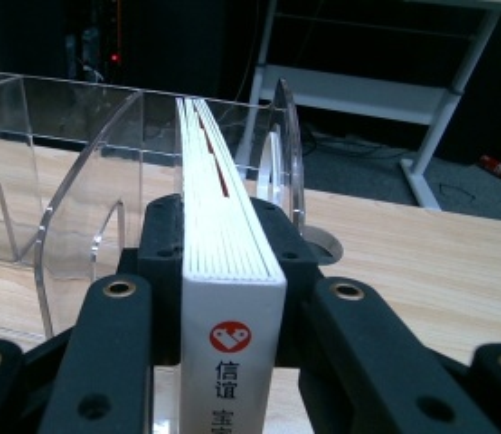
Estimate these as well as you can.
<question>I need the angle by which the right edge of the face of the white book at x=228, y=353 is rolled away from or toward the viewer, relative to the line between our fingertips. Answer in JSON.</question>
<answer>{"direction": "away", "degrees": 1}</answer>
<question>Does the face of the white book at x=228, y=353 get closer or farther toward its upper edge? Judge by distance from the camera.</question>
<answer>closer</answer>
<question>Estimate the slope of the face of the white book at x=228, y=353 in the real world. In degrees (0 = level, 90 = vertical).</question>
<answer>74°</answer>
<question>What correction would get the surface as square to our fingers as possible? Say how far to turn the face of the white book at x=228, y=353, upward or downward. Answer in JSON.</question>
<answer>{"turn": "up", "degrees": 4}</answer>
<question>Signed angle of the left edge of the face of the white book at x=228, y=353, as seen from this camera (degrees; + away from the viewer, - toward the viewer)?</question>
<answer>-9</answer>
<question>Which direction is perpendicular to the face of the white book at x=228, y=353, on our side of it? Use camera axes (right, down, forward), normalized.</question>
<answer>(0.19, 0.37, -0.91)</answer>
